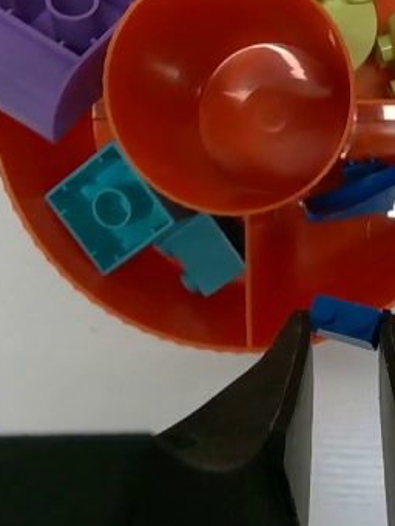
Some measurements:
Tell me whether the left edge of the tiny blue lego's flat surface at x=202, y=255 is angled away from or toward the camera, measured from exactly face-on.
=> Away
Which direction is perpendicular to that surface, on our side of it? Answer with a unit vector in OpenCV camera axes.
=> (-0.24, 0.21, -0.95)
